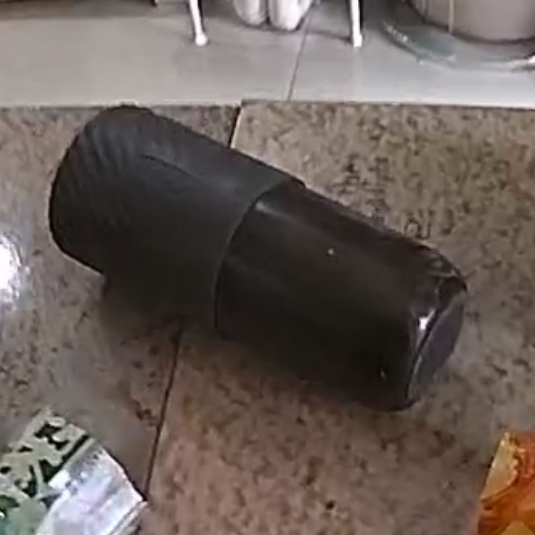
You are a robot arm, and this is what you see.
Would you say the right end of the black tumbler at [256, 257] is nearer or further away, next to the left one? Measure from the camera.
nearer
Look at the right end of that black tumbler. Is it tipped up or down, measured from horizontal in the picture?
down
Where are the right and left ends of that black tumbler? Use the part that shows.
[449, 356] and [64, 157]
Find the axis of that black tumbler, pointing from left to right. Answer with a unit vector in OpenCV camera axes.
x=0.83, y=0.43, z=-0.35
